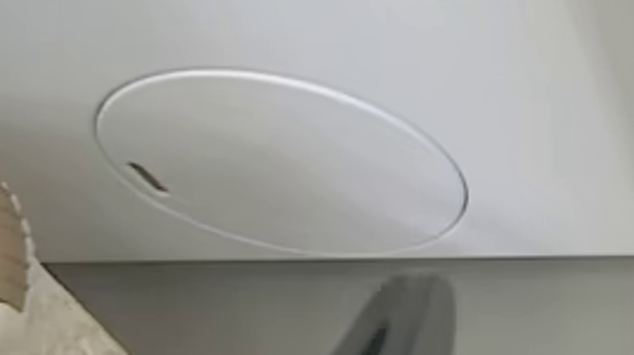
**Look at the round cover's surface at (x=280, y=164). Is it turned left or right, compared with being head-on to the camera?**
left

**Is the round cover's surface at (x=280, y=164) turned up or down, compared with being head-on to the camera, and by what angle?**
58 degrees down

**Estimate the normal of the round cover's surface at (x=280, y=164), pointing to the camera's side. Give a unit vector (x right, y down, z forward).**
(-0.24, 0.83, -0.51)

